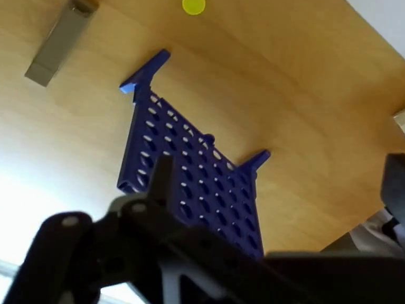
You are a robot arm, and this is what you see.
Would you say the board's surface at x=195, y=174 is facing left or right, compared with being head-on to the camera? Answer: Right
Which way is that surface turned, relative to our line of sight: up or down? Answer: Up
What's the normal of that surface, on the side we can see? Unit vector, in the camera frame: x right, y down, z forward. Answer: x=0.76, y=-0.49, z=-0.44
